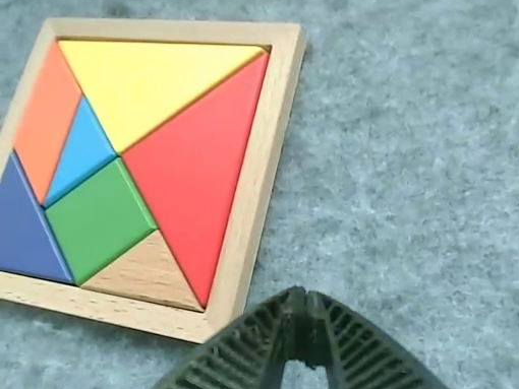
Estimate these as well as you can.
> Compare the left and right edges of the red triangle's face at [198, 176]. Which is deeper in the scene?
Left.
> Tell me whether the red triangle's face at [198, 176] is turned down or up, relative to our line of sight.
Up.
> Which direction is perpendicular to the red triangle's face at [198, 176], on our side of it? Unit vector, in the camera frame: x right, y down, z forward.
(-0.34, -0.31, -0.89)
